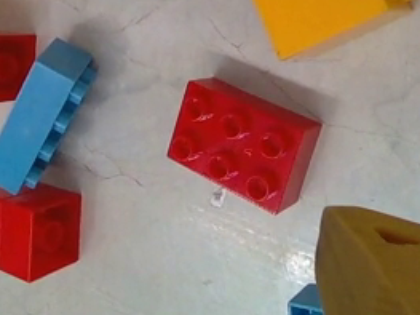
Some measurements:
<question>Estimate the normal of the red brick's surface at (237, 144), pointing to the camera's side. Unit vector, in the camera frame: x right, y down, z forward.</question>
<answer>[-0.47, 0.12, -0.88]</answer>
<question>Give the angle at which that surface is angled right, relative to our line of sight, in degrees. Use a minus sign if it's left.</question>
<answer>-26</answer>
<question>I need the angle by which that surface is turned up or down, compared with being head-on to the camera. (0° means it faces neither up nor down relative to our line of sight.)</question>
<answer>down by 7 degrees</answer>
